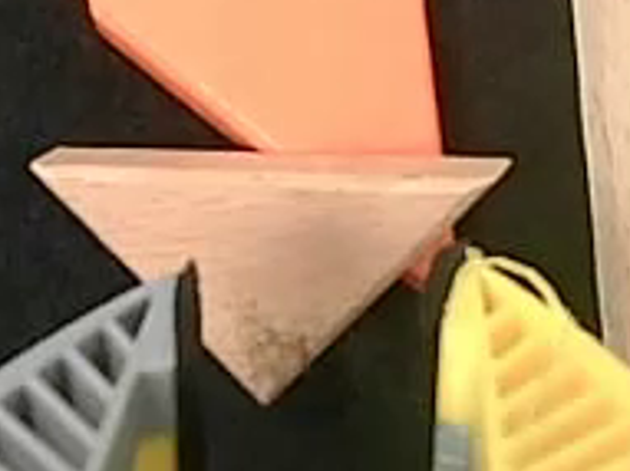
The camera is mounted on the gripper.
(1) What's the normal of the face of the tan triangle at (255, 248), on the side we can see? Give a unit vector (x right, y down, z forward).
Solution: x=-0.26, y=0.24, z=-0.94
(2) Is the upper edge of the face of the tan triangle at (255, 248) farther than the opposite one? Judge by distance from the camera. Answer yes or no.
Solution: No
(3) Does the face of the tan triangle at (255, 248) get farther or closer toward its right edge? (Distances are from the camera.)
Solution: Closer
